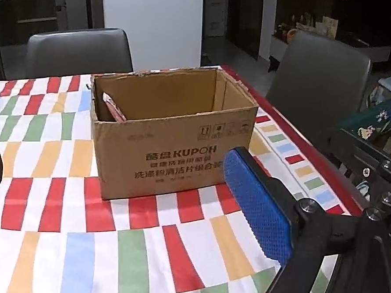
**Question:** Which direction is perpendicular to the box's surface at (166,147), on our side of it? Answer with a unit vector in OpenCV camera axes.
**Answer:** x=0.31, y=0.63, z=-0.71

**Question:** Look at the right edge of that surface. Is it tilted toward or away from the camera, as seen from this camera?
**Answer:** away from the camera

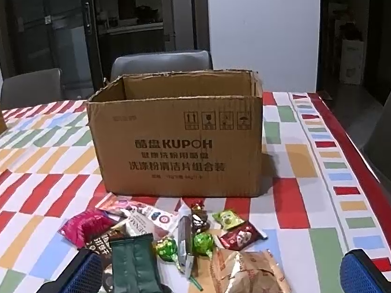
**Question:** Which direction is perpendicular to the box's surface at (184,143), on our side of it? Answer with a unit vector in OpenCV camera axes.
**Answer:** x=-0.14, y=0.49, z=-0.86

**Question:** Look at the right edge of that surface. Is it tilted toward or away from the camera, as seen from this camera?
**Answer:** toward the camera

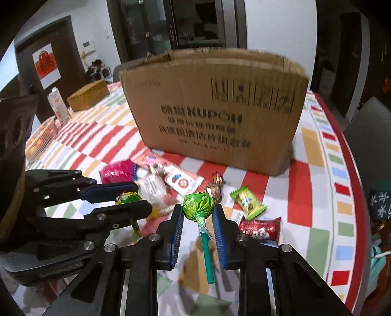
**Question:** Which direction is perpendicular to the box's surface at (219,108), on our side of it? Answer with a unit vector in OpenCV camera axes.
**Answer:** x=-0.39, y=0.71, z=-0.58

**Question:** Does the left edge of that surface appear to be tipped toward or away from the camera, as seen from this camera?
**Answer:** away from the camera

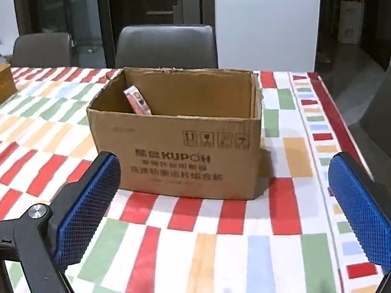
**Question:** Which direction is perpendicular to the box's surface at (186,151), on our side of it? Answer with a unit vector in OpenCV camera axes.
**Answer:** x=-0.16, y=0.64, z=-0.75

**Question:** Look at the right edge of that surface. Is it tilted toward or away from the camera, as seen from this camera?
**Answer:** toward the camera

